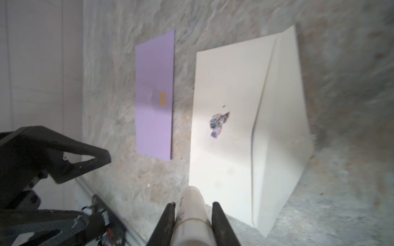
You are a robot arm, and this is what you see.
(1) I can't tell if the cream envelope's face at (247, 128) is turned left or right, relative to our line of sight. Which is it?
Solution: left
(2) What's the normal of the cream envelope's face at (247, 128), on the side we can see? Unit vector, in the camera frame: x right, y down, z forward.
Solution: x=-0.52, y=-0.01, z=-0.85
